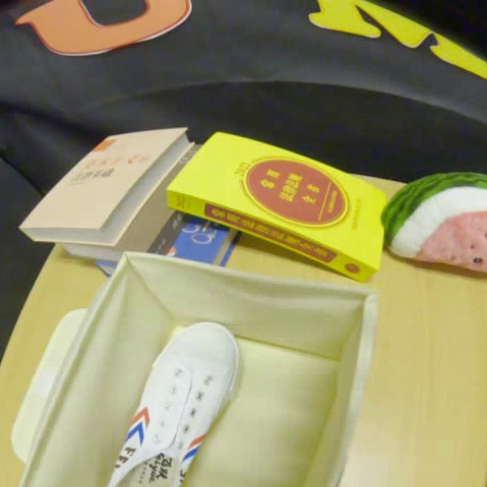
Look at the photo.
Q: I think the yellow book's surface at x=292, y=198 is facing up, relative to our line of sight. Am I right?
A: yes
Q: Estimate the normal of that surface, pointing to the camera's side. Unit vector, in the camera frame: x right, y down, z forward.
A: [0.18, -0.55, -0.82]
